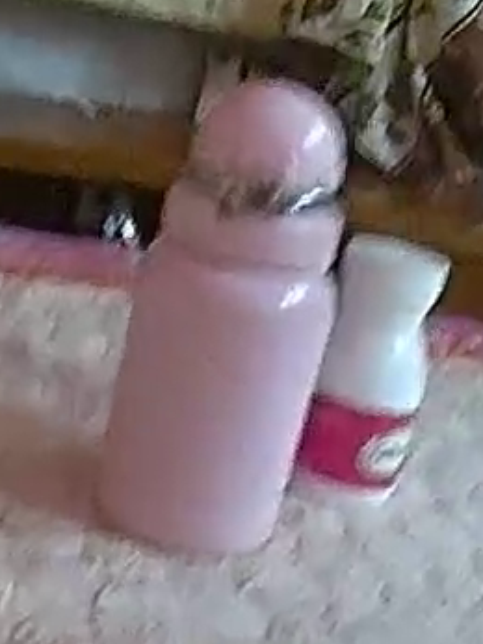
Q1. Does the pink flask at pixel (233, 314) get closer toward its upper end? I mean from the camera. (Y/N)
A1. Y

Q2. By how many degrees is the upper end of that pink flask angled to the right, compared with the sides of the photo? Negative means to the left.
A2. 12

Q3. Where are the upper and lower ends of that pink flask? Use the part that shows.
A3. (283, 82) and (183, 551)

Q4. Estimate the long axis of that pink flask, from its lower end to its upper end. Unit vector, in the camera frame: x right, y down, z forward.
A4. (0.21, -0.95, -0.24)

